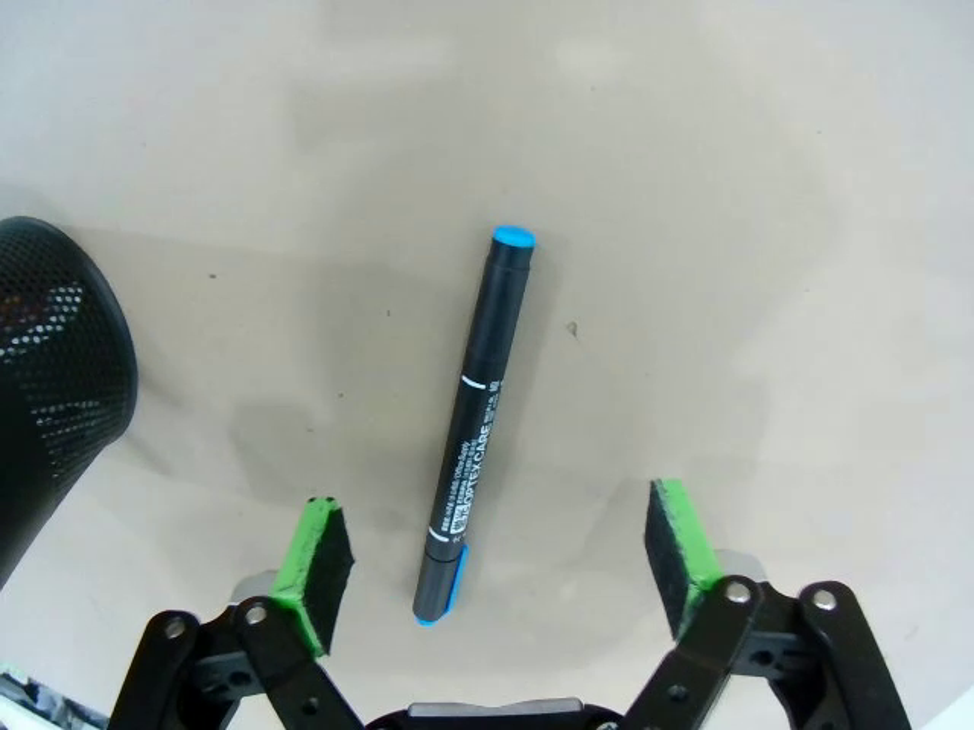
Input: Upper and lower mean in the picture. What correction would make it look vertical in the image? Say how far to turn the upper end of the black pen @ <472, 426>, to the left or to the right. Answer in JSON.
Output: {"turn": "left", "degrees": 12}
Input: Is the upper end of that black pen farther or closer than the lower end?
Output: closer
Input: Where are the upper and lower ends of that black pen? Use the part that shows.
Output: <516, 227> and <429, 625>
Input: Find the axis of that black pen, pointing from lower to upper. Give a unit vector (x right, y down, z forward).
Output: (0.19, -0.87, -0.46)
